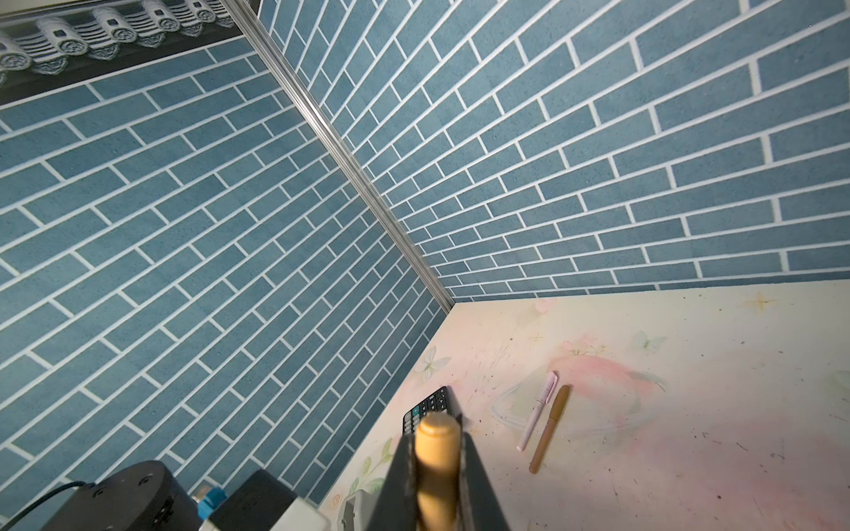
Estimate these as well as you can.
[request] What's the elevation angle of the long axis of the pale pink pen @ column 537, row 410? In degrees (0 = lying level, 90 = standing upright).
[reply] 1 degree
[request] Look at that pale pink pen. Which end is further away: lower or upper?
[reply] upper
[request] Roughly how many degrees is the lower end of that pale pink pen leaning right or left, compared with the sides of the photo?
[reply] left by 26 degrees
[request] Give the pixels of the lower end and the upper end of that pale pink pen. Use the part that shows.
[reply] column 518, row 450 and column 555, row 372
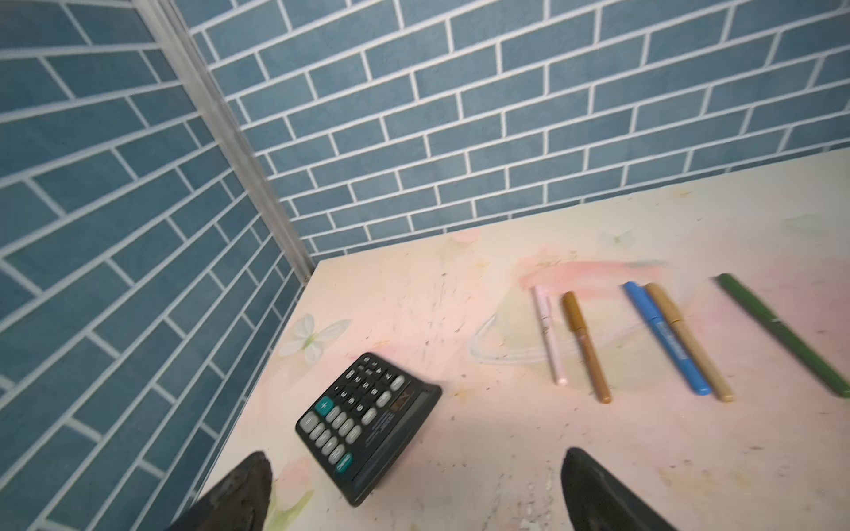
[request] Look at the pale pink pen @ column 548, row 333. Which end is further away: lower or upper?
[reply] upper
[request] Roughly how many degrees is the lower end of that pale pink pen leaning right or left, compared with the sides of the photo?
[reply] right by 13 degrees
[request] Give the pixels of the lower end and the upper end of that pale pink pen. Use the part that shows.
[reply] column 560, row 385 and column 537, row 285
